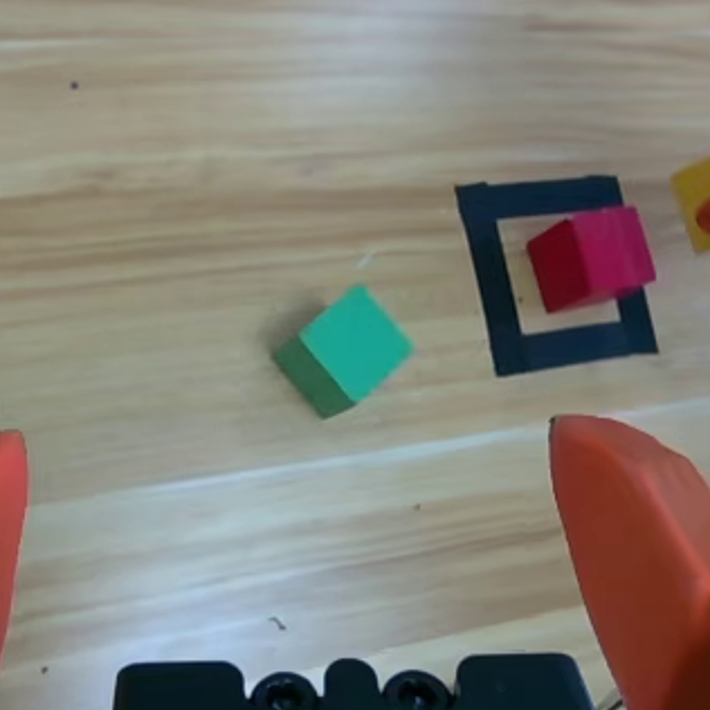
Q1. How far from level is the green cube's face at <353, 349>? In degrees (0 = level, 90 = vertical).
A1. 1°

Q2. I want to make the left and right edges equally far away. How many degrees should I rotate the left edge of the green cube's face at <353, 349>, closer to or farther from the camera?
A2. Turn it 21° farther from the camera

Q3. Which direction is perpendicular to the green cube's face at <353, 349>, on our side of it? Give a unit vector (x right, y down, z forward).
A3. (0.35, -0.23, -0.91)

